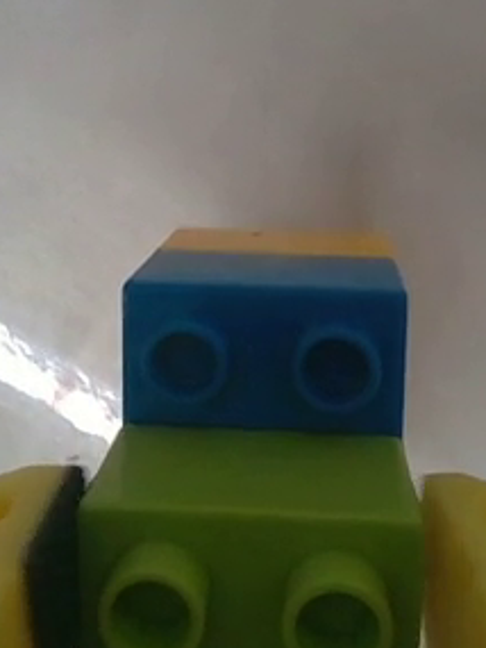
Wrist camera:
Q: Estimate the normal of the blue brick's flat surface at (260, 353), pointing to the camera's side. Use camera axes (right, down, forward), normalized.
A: [-0.08, 0.18, -0.98]
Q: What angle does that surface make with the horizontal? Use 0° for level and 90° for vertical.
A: 4 deg
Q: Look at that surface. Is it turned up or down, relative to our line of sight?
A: down
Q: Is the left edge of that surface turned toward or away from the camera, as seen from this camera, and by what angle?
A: 4 deg away from the camera
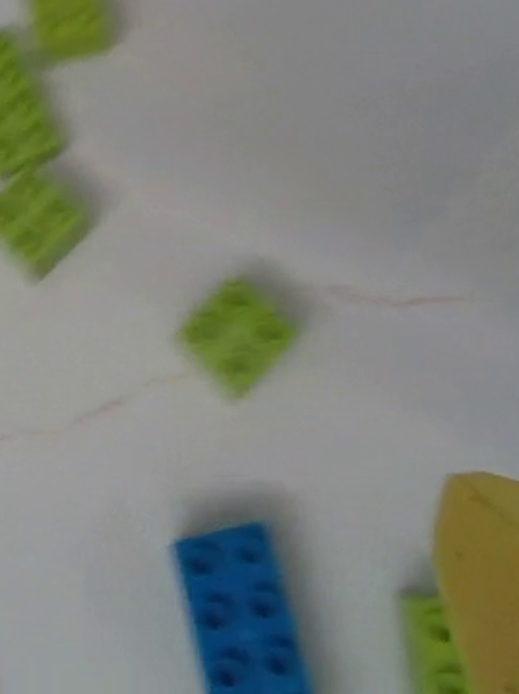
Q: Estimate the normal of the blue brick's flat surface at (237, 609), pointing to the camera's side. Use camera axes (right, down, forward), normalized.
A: [0.06, -0.19, -0.98]
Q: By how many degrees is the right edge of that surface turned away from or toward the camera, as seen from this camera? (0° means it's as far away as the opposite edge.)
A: 1 deg away from the camera
